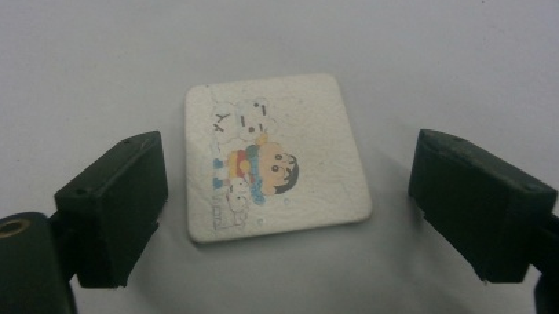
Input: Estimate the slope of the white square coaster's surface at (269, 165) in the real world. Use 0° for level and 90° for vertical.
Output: 1 deg
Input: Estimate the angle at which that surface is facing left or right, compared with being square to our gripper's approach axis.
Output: 1 deg right
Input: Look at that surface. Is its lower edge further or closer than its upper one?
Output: closer
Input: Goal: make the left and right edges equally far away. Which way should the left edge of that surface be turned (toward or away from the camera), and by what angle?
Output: turn it 1 deg away from the camera
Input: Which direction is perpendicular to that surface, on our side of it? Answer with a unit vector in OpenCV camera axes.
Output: [0.05, -0.39, -0.92]
